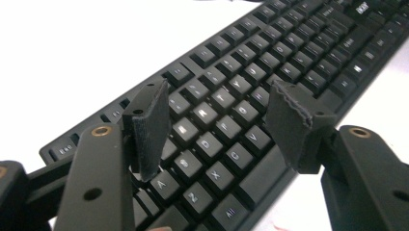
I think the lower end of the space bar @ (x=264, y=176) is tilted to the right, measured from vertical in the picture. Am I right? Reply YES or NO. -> NO
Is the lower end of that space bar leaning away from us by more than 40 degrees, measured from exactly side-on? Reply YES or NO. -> NO
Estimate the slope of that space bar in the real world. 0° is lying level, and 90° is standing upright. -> 1 degree
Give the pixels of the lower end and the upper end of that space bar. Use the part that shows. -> (x=243, y=202) and (x=283, y=151)
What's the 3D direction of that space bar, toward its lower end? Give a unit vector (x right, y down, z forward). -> x=-0.68, y=0.62, z=-0.39
